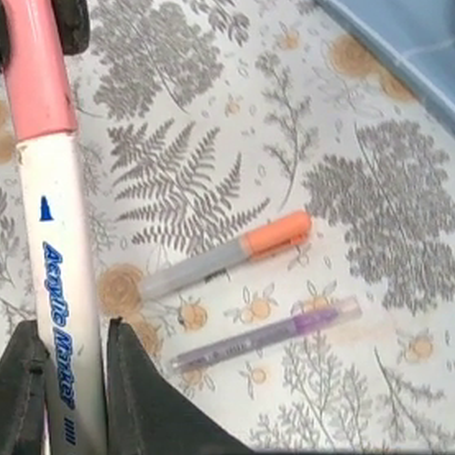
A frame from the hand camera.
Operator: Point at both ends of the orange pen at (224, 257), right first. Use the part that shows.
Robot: (312, 221) and (140, 292)
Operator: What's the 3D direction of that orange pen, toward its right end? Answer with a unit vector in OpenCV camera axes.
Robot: x=0.91, y=-0.40, z=-0.07
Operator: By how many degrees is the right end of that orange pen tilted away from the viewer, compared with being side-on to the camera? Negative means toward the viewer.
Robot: -6
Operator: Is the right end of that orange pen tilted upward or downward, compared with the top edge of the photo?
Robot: upward
